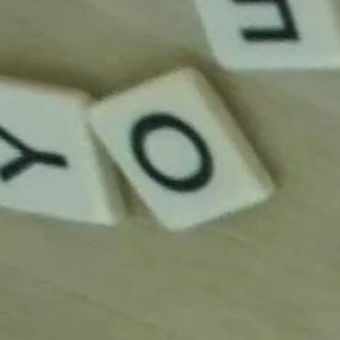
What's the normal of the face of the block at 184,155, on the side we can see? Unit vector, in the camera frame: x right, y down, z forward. x=-0.55, y=0.28, z=-0.79
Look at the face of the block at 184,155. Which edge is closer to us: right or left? Right.
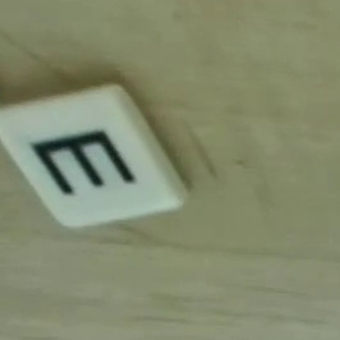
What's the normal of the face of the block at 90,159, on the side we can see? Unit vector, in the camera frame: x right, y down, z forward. x=-0.44, y=0.38, z=-0.81
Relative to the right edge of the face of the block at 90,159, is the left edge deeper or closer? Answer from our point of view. Deeper.
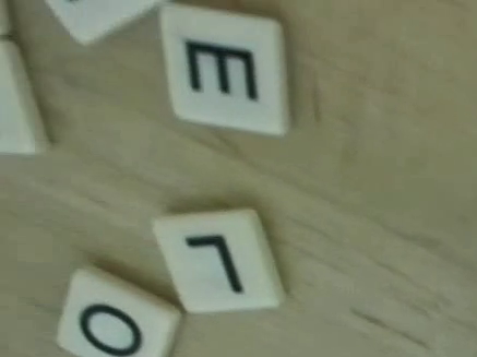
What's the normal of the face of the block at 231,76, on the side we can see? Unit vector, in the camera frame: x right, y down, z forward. x=-0.45, y=0.21, z=-0.87
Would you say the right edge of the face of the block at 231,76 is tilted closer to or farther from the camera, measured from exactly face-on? Closer.
